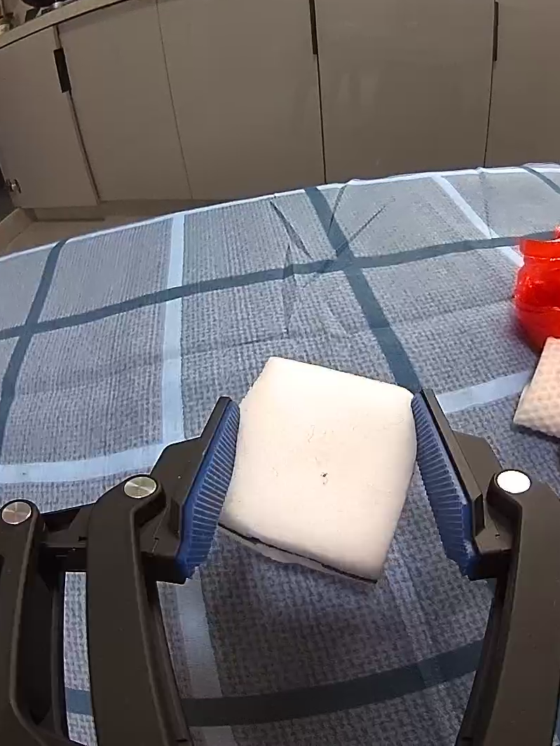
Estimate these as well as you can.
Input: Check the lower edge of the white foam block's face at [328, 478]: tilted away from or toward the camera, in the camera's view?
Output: Toward.
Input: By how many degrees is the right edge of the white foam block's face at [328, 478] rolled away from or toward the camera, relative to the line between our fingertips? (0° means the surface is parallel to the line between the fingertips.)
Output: 2° toward.
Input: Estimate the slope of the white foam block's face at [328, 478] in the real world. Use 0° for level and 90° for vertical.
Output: 9°.
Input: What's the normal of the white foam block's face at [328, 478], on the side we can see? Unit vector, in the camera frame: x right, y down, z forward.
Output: [-0.09, -0.51, -0.86]
